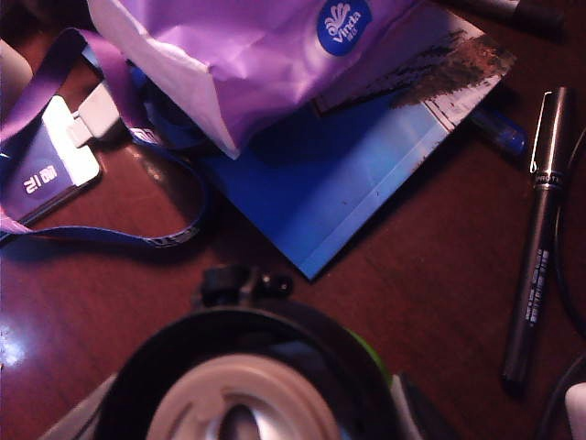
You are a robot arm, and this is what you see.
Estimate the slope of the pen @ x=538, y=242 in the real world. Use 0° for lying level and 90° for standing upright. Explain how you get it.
Ends: upper x=562, y=87; lower x=513, y=394
Axis, lower to upper (right, down, forward): [0.29, -0.93, 0.23]
Up: [-0.18, -0.26, -0.95]
Result: 2°
